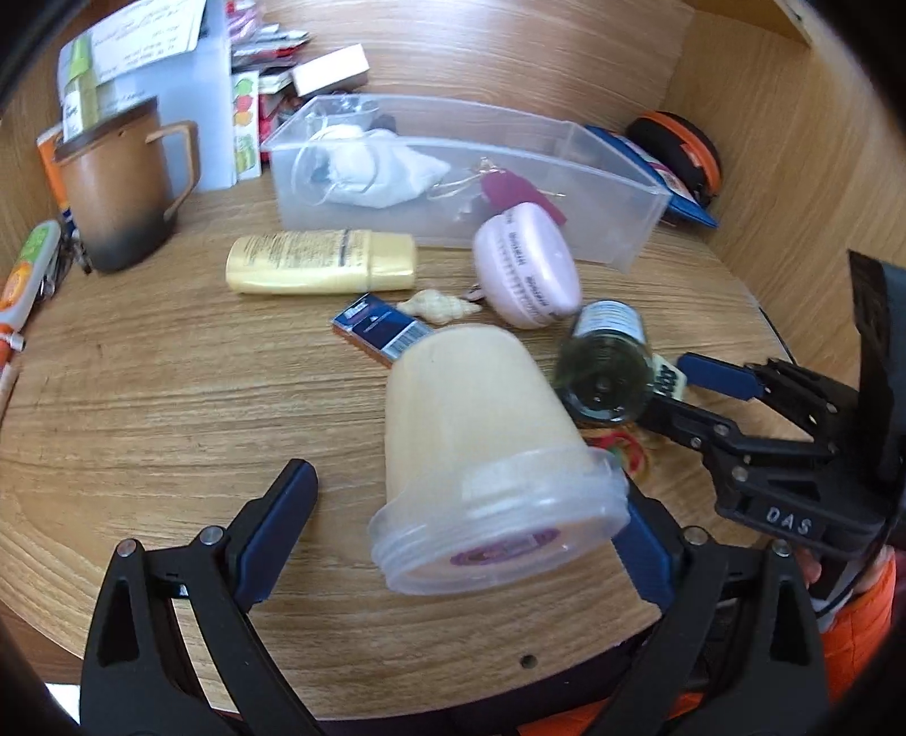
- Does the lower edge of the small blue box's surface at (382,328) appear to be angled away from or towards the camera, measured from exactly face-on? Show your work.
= Normal (right, down, forward): (0.18, -0.59, -0.78)
Result: towards
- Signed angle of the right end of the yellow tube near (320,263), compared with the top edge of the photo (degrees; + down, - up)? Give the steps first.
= Ends: right (417,262); left (224,270)
Result: -2
